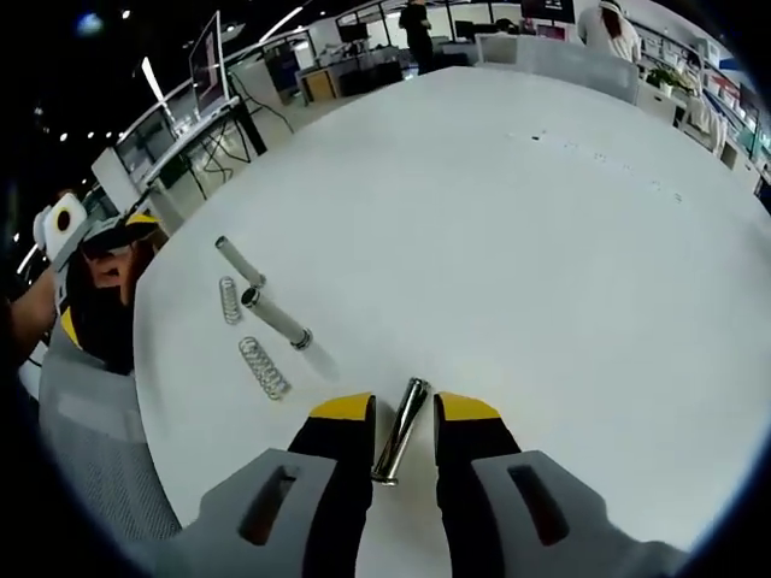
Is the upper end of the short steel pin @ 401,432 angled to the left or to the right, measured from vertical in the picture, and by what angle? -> 20 deg right
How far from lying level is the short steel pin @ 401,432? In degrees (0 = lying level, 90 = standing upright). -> 6 deg
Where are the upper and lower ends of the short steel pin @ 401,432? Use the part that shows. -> 420,378 and 380,483
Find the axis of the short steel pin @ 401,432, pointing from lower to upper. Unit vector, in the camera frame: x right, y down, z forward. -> x=0.36, y=-0.76, z=0.55
